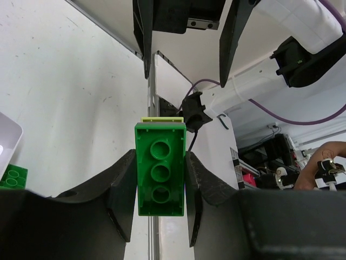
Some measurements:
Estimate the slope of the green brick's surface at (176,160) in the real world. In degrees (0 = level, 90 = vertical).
64 degrees
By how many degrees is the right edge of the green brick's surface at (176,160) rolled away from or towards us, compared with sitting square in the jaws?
Towards by 1 degree
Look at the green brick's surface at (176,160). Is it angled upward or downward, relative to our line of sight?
Down
